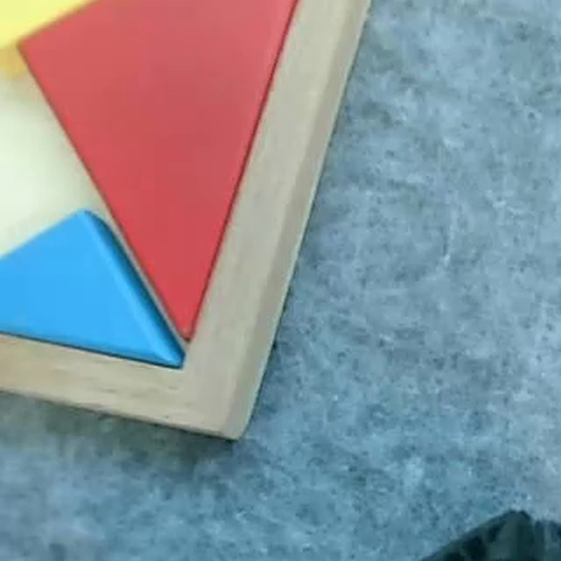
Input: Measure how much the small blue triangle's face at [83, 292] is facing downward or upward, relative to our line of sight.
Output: 19 degrees upward
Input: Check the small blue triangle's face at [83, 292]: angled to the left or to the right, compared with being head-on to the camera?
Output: To the left
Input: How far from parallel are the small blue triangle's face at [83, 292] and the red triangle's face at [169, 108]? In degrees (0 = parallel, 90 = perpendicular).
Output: 1 degree
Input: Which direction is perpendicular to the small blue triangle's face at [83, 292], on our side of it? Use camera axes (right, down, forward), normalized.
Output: (-0.35, -0.30, -0.89)
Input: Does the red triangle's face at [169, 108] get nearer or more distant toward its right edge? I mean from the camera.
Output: Nearer
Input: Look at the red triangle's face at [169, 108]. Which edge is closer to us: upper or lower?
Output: The lower edge
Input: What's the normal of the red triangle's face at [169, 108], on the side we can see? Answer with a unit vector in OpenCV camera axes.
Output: (-0.32, -0.31, -0.89)
